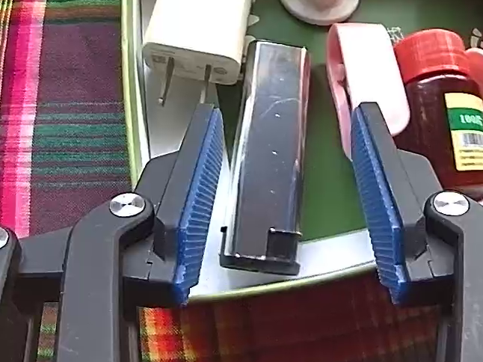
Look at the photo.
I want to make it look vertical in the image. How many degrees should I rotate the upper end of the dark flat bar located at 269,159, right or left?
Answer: turn it 6 degrees left
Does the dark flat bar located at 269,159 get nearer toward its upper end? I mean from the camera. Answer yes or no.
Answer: no
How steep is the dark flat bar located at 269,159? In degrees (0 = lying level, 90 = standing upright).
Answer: 2 degrees
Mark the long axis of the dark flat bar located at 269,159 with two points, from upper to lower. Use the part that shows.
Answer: 280,43 and 257,273
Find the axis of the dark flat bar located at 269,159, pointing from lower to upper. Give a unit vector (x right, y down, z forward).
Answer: (0.12, -0.95, 0.30)
